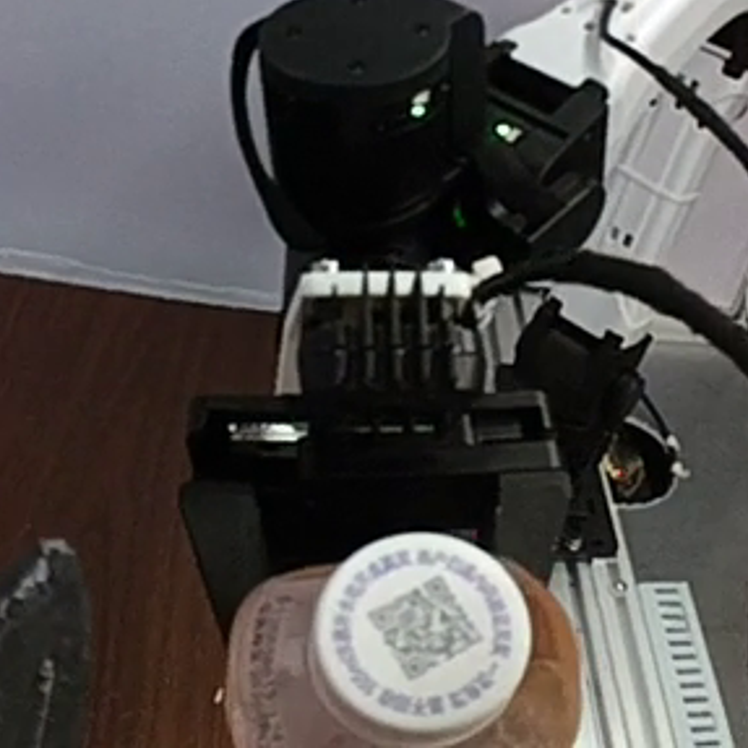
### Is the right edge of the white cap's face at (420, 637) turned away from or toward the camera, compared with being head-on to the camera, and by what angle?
away from the camera by 6 degrees

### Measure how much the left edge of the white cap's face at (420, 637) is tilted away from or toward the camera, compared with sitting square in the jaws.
toward the camera by 6 degrees

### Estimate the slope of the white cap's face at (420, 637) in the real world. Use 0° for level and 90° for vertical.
21 degrees

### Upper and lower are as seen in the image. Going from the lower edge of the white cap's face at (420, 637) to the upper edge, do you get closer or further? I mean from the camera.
further

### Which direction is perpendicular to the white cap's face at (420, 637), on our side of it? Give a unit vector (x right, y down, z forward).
(0.06, -0.44, -0.90)

